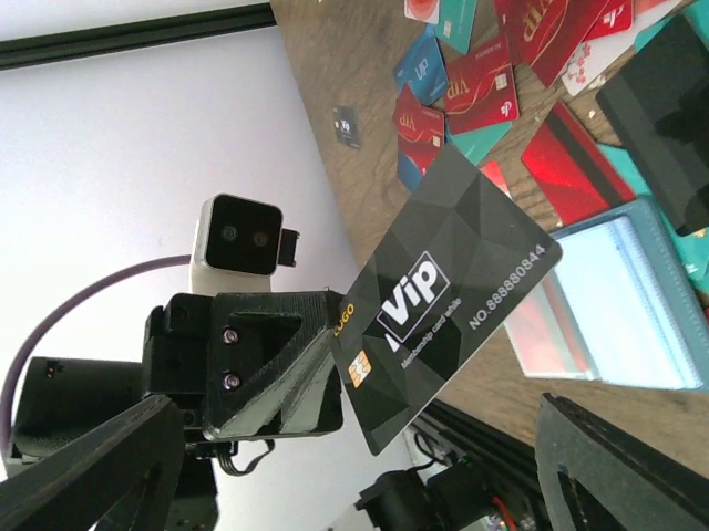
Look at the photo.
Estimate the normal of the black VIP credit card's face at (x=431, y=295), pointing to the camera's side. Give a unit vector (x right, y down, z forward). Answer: [-0.79, -0.18, -0.58]
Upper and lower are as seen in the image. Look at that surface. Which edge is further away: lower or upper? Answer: The upper edge
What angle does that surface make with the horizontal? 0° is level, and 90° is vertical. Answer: 35 degrees
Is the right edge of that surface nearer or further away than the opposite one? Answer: Nearer
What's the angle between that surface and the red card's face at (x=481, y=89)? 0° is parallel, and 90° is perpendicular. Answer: 34 degrees
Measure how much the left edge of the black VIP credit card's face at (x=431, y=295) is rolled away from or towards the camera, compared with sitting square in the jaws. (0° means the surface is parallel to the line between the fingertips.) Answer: Away from the camera by 52 degrees
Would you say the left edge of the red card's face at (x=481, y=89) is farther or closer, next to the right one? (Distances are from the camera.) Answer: Farther
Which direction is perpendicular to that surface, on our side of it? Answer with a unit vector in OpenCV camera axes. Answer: [-0.91, 0.30, -0.27]
